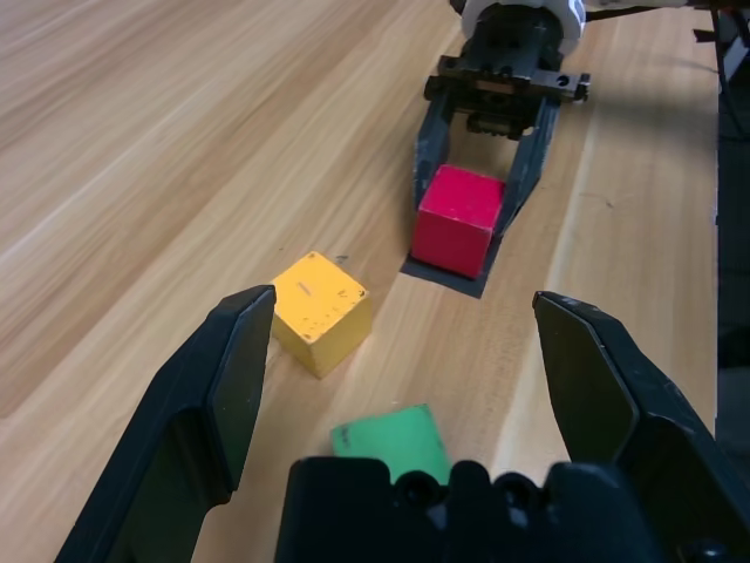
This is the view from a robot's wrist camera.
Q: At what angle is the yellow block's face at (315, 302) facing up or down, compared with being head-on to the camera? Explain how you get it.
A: Normal (right, down, forward): x=0.00, y=-0.60, z=-0.80
Result: up by 35 deg
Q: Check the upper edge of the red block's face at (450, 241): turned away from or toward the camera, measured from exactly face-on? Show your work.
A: Normal (right, down, forward): x=-0.42, y=0.68, z=-0.60
Result: toward the camera
